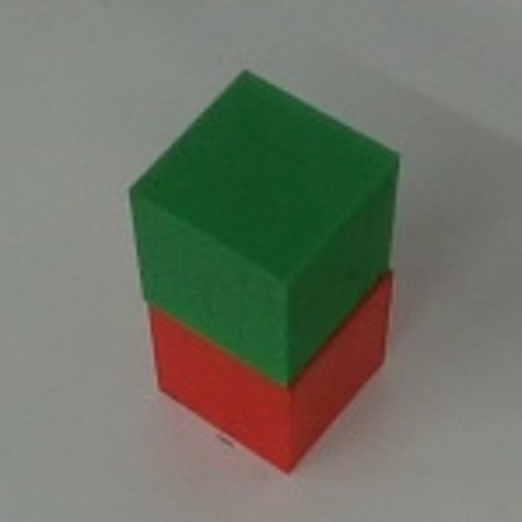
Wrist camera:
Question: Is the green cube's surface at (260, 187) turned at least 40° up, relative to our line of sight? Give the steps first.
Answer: Normal (right, down, forward): x=0.00, y=-0.44, z=-0.90
Result: no

